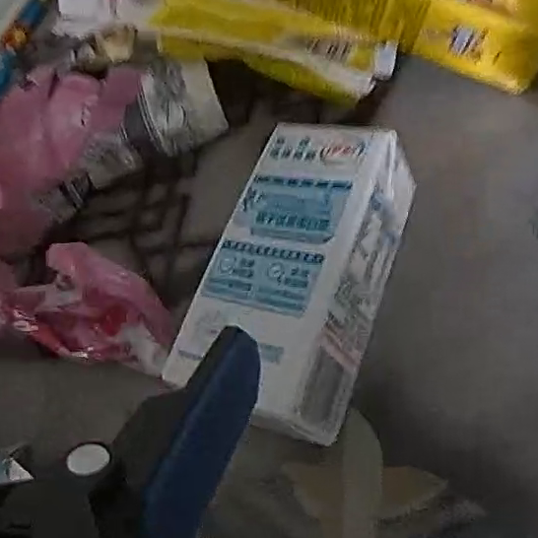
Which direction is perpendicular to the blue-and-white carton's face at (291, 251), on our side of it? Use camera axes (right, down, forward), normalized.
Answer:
x=-0.42, y=-0.47, z=-0.77
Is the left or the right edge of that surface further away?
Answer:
the left edge
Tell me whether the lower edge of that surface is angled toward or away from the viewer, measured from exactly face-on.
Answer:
toward the viewer
